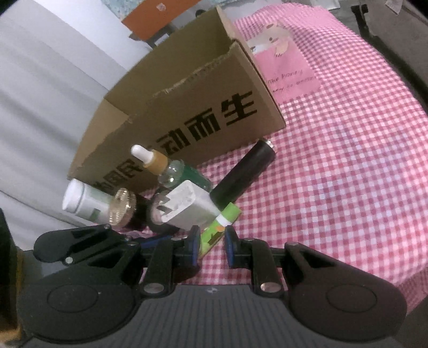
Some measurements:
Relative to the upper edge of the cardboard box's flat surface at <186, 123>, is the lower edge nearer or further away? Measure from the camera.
further away

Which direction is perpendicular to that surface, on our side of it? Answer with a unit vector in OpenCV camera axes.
[0.06, 0.87, -0.48]

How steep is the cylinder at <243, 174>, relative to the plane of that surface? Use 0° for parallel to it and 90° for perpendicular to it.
33°

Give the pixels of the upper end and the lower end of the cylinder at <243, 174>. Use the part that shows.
<272, 143> and <214, 205>

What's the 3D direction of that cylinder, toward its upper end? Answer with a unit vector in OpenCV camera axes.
[0.67, -0.73, -0.11]

